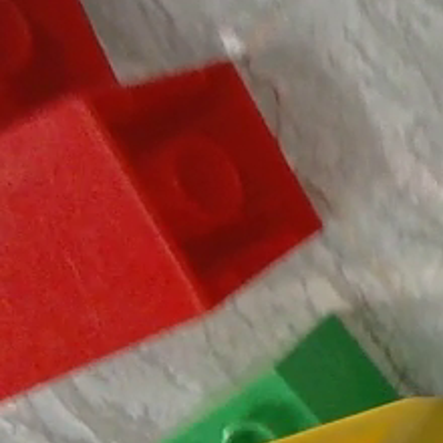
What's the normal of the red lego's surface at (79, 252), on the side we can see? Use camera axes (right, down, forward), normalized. x=-0.50, y=0.31, z=-0.81
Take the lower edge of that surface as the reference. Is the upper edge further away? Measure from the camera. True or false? false
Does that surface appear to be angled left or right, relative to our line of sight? left
